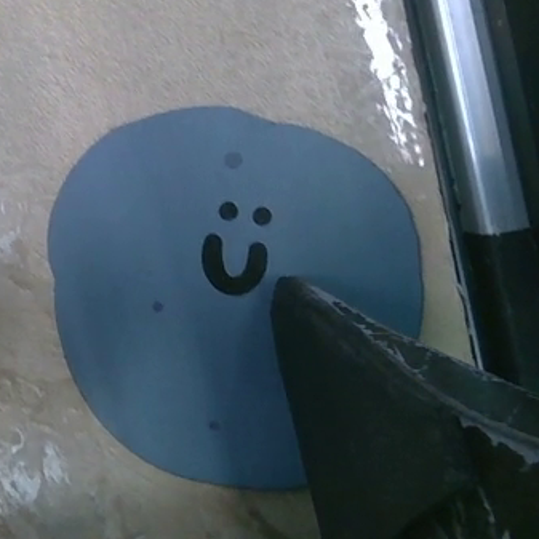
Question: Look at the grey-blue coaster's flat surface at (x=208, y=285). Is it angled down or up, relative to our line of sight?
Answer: down

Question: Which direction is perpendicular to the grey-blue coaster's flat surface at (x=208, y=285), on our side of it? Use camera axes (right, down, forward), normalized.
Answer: (0.11, 0.12, -0.99)

